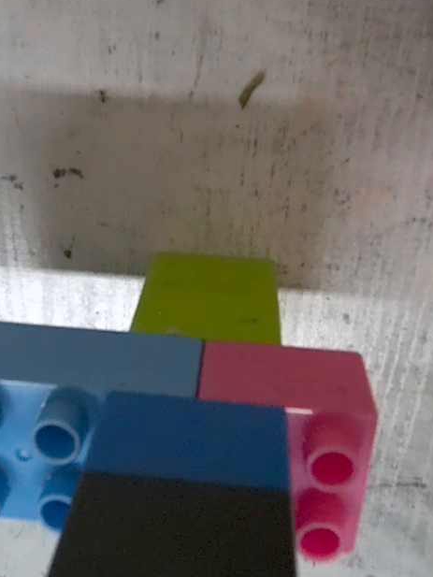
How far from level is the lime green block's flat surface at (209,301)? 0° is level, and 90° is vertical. 83°
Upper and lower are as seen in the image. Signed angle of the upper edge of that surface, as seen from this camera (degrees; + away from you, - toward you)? 56
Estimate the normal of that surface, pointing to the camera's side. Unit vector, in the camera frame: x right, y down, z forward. x=0.06, y=-0.84, z=-0.54
